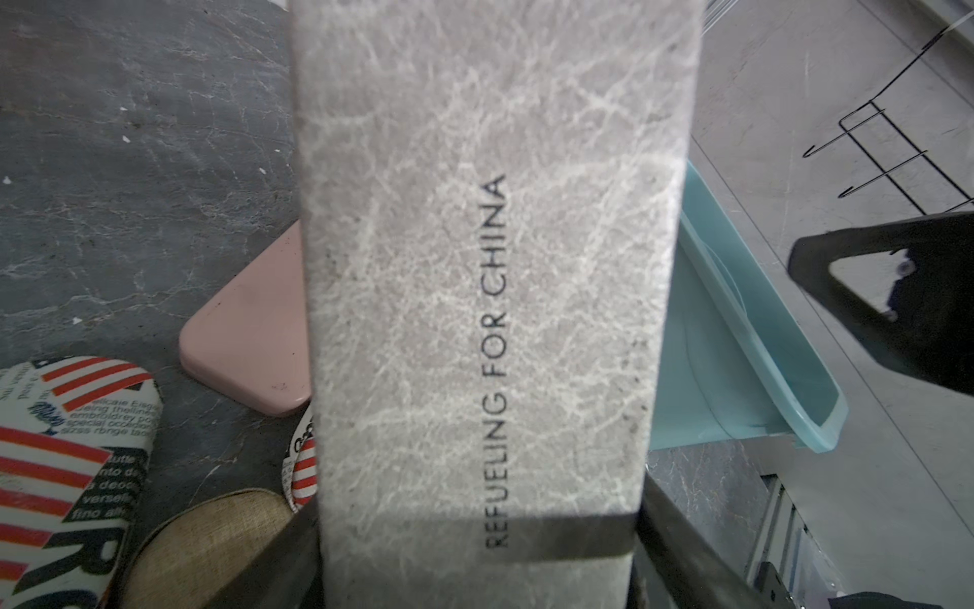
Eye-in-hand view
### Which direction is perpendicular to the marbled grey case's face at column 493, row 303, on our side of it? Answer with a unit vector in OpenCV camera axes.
(0.04, 0.22, -0.97)

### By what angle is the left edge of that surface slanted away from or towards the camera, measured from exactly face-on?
Towards by 4 degrees

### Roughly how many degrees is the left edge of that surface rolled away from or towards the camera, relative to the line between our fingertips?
Towards by 2 degrees

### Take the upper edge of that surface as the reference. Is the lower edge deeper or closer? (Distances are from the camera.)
Deeper

